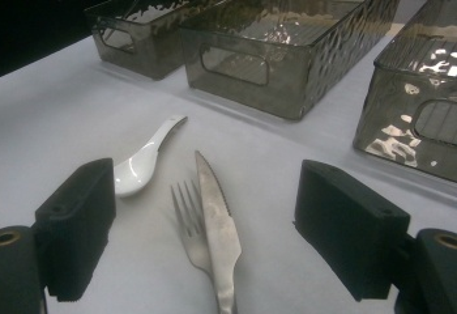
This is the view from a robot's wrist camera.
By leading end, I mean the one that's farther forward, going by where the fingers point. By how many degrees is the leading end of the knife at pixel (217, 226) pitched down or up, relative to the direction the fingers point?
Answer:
25 degrees up.
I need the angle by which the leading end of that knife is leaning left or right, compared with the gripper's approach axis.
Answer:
4 degrees left.
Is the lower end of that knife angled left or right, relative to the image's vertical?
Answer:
Right.
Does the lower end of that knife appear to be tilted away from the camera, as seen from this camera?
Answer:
No.
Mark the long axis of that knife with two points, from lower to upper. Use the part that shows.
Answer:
(233, 313) and (203, 149)
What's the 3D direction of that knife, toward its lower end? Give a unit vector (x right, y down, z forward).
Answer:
(0.19, 0.67, -0.71)
